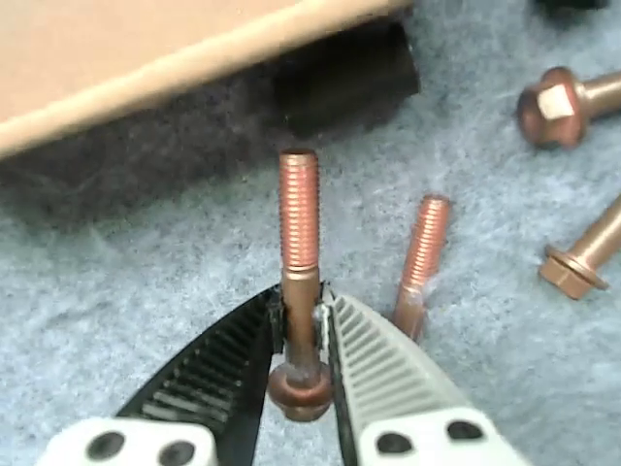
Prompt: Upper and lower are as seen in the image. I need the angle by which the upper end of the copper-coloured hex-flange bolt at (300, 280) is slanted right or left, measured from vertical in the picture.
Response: Right by 1°.

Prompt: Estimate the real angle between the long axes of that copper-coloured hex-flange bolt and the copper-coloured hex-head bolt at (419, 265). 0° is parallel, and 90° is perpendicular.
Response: 8°.

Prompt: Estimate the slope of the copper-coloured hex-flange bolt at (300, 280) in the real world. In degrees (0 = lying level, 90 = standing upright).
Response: 2°.

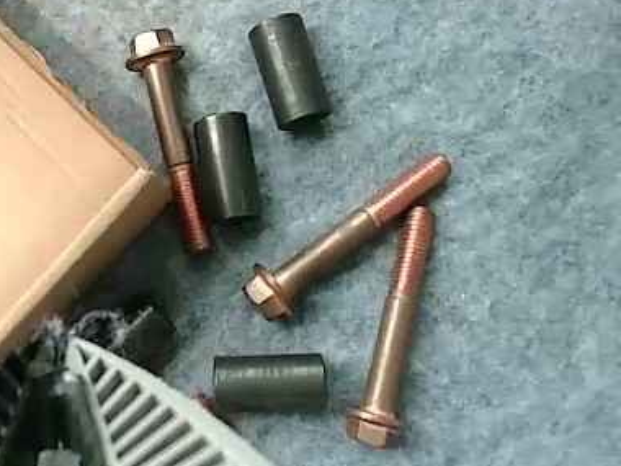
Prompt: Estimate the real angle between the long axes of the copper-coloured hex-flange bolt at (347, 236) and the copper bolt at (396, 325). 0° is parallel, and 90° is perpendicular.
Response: 38°.

